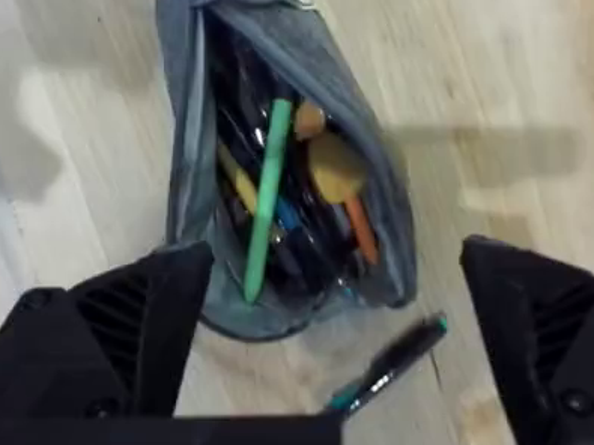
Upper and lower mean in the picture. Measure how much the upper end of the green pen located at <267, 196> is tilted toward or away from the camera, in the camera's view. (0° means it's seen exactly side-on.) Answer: 5 degrees toward the camera
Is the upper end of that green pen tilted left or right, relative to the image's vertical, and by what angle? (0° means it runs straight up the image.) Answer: 10 degrees right
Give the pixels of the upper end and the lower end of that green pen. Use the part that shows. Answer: <286, 89> and <248, 302>
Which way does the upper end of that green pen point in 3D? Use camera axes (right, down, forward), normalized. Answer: x=0.17, y=-0.98, z=-0.12
